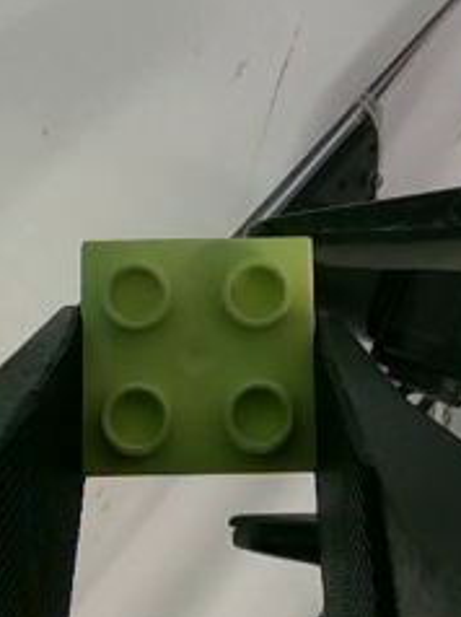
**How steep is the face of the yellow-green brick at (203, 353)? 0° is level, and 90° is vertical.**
64 degrees.

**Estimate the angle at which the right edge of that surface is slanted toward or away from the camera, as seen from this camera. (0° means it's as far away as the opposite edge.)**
Away from the camera by 2 degrees.

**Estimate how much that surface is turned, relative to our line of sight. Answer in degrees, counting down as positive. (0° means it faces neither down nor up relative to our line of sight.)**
0

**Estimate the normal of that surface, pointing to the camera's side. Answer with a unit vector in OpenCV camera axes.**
x=0.06, y=-0.05, z=-1.00

